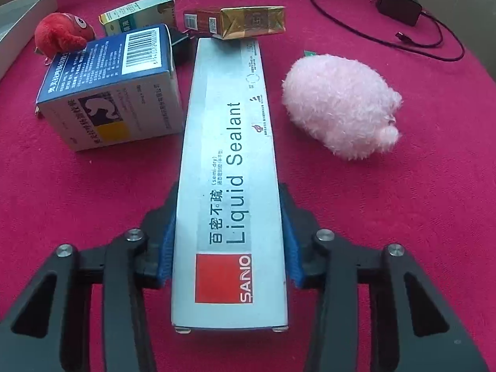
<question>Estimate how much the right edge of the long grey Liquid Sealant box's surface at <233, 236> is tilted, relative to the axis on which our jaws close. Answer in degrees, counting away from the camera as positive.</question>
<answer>-2</answer>
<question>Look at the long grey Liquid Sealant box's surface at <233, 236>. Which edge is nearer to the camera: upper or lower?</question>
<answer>The lower edge.</answer>
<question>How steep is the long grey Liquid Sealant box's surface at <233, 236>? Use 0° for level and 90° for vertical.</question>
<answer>5 deg.</answer>
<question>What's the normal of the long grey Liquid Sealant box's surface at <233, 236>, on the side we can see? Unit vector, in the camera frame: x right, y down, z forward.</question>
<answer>(0.04, -0.45, -0.89)</answer>
